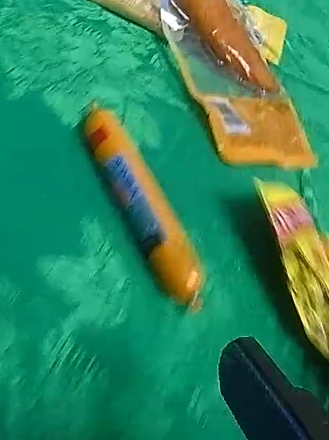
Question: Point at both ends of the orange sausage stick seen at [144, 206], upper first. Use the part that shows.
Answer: [88, 109] and [195, 306]

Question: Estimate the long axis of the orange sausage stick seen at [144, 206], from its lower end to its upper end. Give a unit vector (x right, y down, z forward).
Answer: [-0.47, -0.84, 0.28]

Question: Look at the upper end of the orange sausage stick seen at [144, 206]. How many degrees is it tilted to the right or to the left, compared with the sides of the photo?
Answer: 28° left

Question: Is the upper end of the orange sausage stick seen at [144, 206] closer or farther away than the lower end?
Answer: farther away

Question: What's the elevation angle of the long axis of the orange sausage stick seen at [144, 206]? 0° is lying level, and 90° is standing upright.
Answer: 0°

